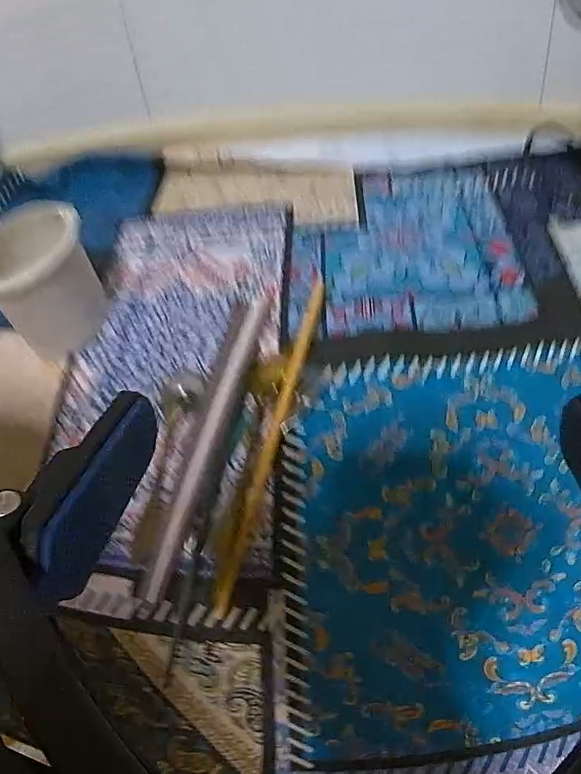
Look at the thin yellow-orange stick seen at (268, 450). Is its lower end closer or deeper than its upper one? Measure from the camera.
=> Closer.
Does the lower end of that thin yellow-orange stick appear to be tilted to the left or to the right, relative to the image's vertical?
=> Left.
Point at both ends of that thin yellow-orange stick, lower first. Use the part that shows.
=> (217, 618) and (322, 280)
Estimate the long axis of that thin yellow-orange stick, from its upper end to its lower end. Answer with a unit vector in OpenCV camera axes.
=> [-0.28, 0.90, -0.34]
